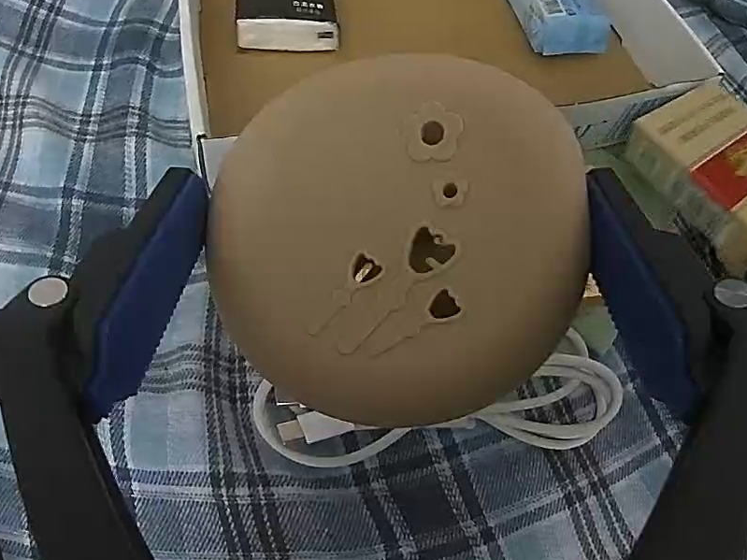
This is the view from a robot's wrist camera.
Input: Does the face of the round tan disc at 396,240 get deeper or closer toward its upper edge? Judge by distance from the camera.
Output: Deeper.
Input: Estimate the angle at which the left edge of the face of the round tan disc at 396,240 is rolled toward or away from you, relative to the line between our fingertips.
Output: Away from me by 4°.
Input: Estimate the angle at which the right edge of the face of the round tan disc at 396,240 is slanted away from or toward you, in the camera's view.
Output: Toward me by 3°.
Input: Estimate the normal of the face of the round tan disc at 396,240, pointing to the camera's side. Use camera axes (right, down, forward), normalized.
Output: x=-0.08, y=-0.15, z=-0.99
